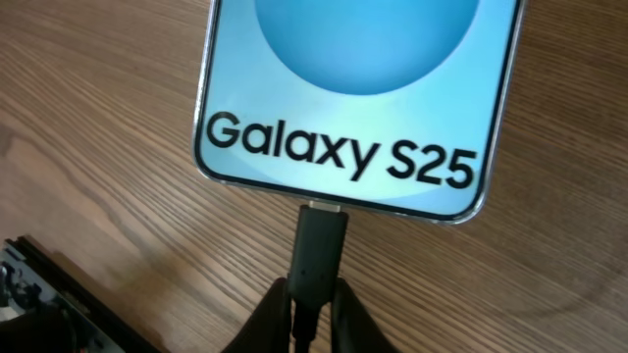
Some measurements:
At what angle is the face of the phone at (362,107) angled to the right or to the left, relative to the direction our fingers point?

left by 8°

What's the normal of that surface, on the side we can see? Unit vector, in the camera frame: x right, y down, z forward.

(-0.12, 0.06, -0.99)

